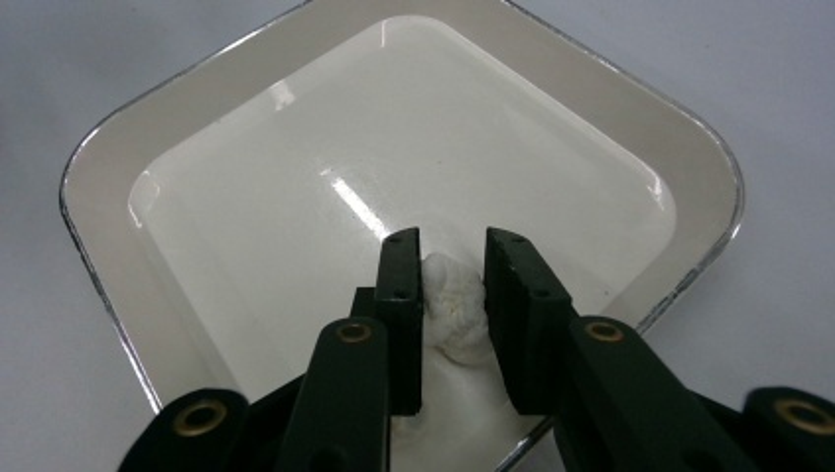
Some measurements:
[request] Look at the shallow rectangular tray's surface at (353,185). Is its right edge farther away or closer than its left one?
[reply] Closer.
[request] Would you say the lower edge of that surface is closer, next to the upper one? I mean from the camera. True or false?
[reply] True.
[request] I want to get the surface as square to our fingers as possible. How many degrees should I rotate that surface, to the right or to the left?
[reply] Turn it right by 8°.
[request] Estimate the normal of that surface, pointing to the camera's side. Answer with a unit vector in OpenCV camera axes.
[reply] x=-0.08, y=-0.46, z=-0.88
